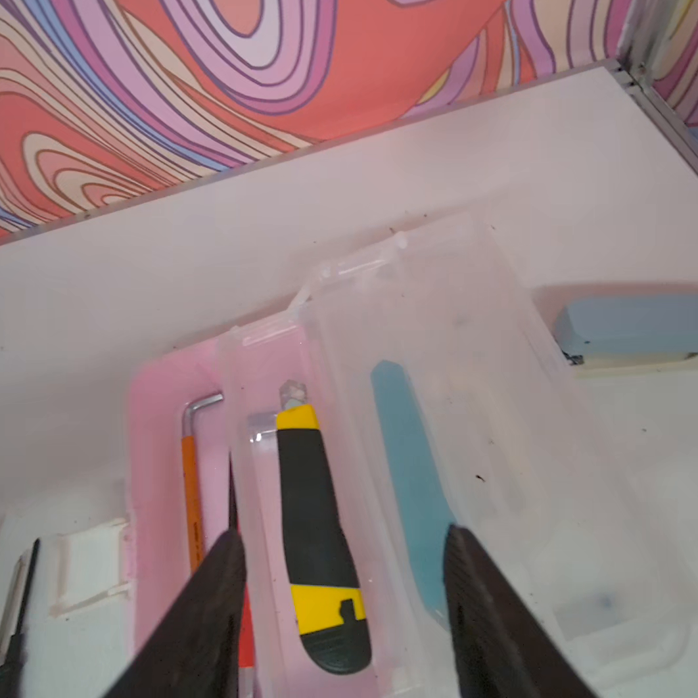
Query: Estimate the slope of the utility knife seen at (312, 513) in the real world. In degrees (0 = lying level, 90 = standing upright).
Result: 2 degrees
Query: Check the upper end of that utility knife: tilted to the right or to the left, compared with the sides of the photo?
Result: left
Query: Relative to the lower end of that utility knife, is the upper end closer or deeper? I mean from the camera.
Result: deeper
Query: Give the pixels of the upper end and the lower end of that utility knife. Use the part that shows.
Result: (289, 382) and (341, 678)
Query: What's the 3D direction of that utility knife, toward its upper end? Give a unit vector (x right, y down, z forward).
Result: x=-0.24, y=-0.83, z=0.50
